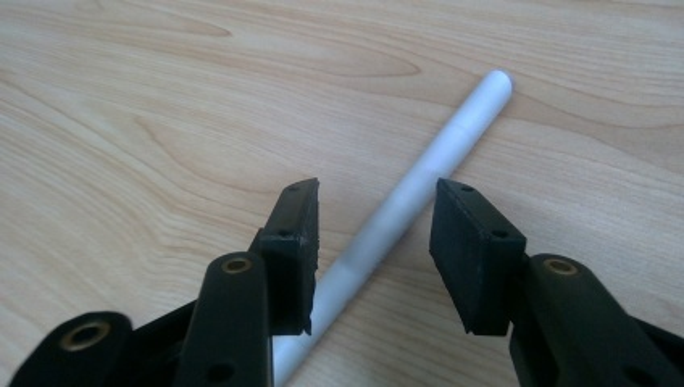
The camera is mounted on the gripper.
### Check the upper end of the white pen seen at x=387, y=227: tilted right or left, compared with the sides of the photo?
right

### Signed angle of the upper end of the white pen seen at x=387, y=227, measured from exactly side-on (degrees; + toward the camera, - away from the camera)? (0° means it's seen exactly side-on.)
-8

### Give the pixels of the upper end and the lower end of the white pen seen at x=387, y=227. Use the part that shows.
x=505, y=72 and x=269, y=380

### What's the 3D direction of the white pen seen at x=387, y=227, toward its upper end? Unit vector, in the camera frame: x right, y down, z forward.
[0.62, -0.78, 0.10]

